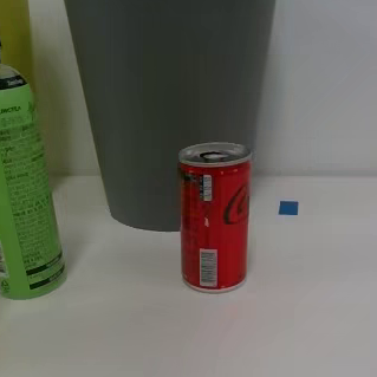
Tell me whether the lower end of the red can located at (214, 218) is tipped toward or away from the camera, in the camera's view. Away
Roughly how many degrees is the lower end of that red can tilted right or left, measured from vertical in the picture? Left by 1°
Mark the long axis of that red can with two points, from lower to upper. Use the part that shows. (213, 291) and (215, 143)
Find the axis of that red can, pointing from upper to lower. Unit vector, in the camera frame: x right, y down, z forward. [0.02, 0.94, 0.35]
